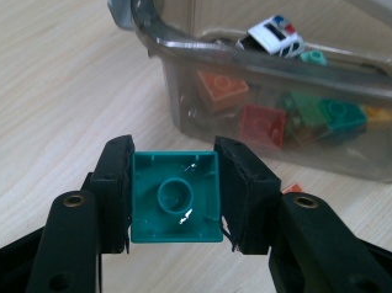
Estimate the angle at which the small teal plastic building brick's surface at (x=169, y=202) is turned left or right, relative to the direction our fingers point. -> right by 4 degrees
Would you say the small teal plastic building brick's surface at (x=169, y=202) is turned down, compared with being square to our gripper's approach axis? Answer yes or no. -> no
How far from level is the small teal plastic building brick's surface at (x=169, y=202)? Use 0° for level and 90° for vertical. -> 9 degrees
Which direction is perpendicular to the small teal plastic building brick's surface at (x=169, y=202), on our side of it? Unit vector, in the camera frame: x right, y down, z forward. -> [0.22, -0.27, -0.94]
